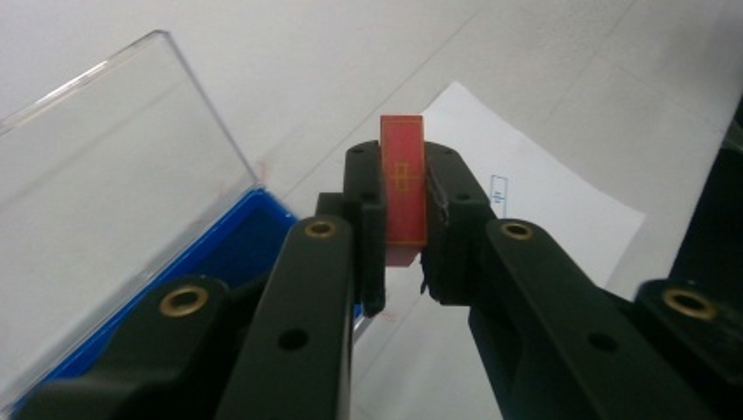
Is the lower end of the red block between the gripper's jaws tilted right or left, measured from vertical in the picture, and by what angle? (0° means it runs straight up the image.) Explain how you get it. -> Ends: lower (407, 265); upper (403, 115)
Result: 1 degree right
